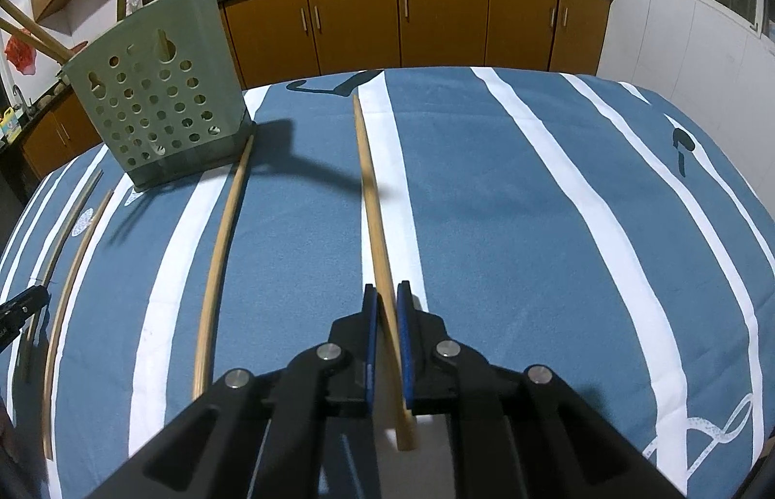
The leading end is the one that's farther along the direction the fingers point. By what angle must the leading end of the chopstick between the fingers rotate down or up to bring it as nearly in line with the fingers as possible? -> Turn it down by 32°.
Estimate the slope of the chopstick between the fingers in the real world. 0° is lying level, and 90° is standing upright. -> 2°.
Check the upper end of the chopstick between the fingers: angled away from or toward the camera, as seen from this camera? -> Away from the camera.
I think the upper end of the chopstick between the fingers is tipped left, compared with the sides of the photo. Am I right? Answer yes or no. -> Yes.
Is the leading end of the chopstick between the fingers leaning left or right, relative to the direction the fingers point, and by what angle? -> Left by 8°.
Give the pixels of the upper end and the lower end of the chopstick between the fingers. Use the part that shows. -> (357, 94) and (408, 450)
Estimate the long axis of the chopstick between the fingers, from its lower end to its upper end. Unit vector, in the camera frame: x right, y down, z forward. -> x=-0.13, y=-0.79, z=0.60
